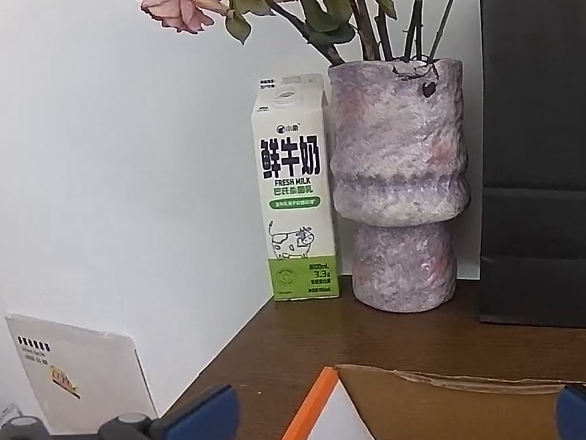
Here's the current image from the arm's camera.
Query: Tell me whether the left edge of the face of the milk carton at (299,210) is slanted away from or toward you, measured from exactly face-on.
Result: away
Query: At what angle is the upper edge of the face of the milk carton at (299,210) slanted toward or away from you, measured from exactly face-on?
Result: toward by 15 deg
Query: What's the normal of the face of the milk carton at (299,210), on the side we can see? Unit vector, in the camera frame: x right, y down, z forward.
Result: x=-0.16, y=0.27, z=-0.95
